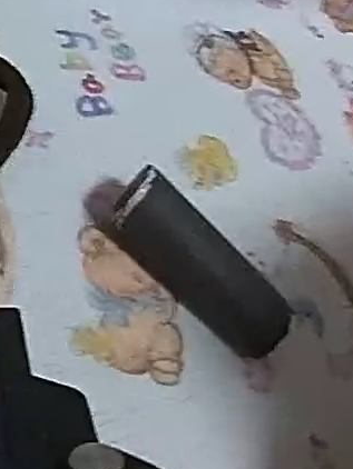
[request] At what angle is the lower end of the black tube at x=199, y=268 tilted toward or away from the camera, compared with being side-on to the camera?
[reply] away from the camera by 17°
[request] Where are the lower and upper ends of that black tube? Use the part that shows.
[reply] x=274, y=347 and x=122, y=190
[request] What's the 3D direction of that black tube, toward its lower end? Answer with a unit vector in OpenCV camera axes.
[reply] [0.69, 0.69, 0.23]
